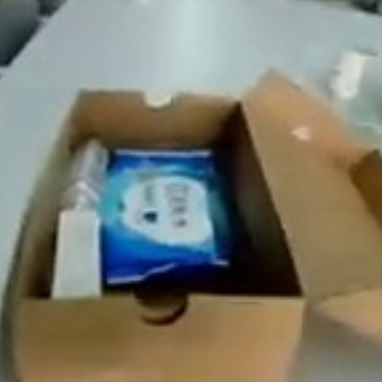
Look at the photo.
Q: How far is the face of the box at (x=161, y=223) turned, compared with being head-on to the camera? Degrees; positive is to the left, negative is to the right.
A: -7
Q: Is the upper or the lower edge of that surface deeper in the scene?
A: The upper edge
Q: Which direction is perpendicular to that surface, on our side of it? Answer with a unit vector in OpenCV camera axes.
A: x=0.11, y=-0.87, z=-0.48
